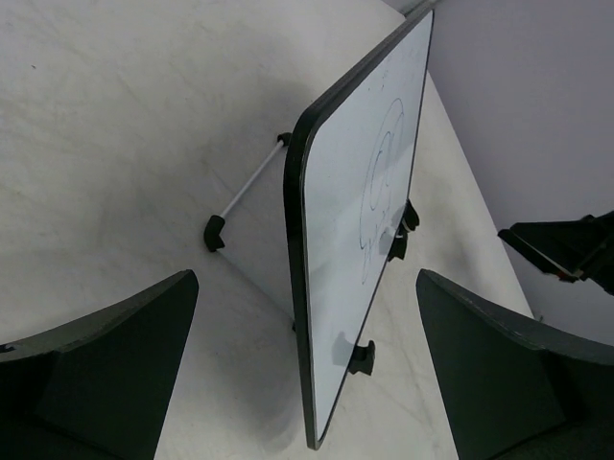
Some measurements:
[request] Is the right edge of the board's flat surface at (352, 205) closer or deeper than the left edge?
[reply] deeper
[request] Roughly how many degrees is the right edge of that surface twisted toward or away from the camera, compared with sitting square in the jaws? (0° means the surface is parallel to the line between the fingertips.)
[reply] 68° away from the camera
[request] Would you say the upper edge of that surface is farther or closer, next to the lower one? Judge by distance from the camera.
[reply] closer
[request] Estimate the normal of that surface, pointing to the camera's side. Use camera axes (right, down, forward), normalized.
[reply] (0.93, 0.20, -0.32)
